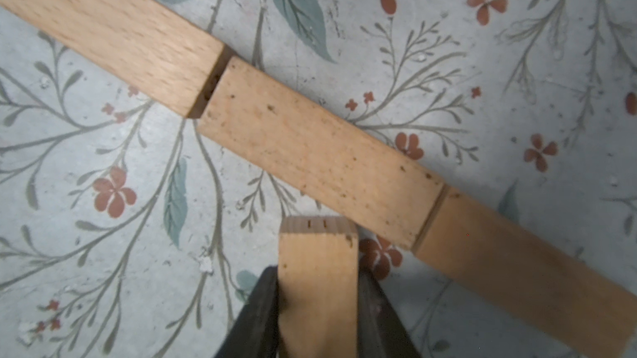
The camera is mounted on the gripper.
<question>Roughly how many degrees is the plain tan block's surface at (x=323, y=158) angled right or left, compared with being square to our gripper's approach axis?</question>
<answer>2 deg right</answer>
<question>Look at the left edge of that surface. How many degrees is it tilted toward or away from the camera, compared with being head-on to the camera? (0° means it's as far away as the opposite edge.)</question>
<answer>2 deg toward</answer>
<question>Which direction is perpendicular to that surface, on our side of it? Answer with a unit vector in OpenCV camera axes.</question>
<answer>[0.01, 0.20, -0.98]</answer>
